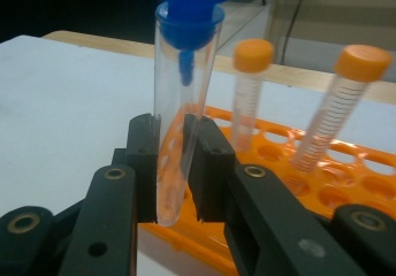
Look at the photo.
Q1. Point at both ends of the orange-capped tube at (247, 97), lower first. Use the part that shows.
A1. (238, 151) and (257, 39)

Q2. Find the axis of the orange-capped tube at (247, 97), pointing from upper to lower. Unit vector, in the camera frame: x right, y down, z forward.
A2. (0.01, 0.67, 0.74)

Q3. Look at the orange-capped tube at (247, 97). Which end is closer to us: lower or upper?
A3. Upper

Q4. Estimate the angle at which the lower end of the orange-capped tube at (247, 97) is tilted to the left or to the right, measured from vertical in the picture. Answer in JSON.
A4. {"direction": "left", "degrees": 10}

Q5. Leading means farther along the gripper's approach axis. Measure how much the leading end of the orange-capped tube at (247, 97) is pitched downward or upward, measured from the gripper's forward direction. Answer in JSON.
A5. {"direction": "down", "degrees": 60}

